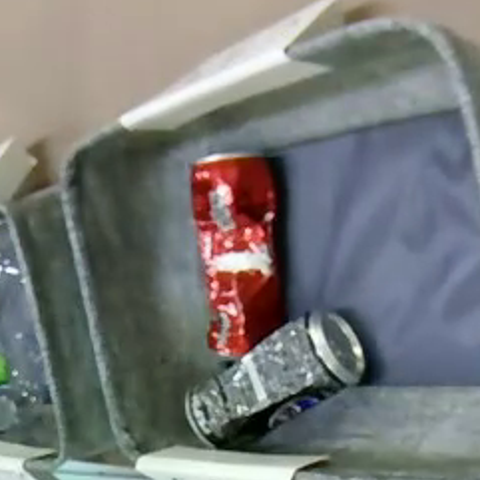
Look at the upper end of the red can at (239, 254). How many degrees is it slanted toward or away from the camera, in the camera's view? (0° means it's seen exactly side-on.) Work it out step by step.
Ends: upper (229, 154); lower (247, 355)
Axis, lower to upper (right, down, forward): x=-0.08, y=-1.00, z=-0.05
Result: 4 degrees toward

